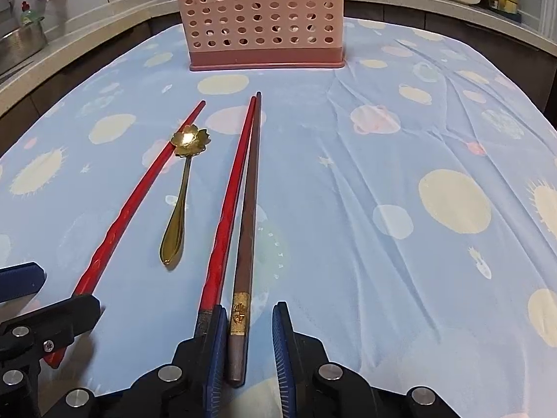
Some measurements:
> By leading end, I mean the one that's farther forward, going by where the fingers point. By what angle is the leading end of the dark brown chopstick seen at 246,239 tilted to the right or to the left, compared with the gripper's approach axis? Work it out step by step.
Ends: upper 259,91; lower 235,386
Axis, lower to upper (right, down, forward): (0.00, -0.71, 0.70)
Fingers: (-0.09, -0.16, 0.98)
Result: right by 4°
